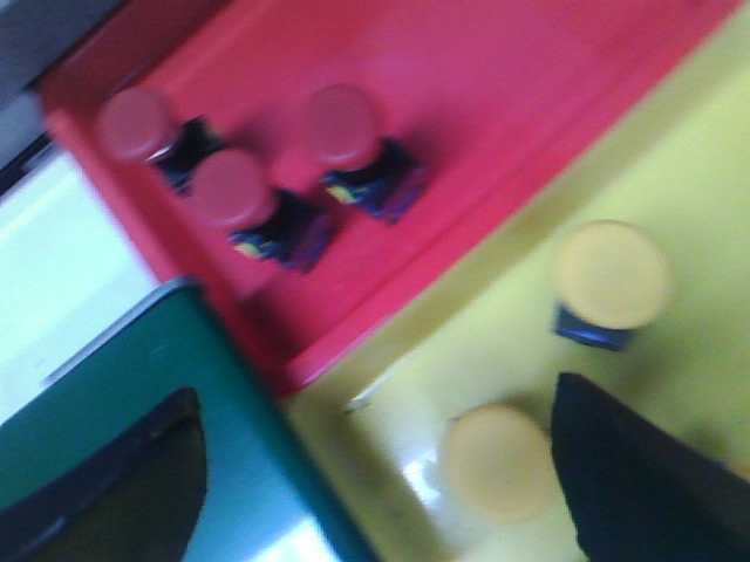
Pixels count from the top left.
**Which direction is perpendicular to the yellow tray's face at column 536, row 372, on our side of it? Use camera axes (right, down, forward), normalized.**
[-0.20, -0.23, -0.95]

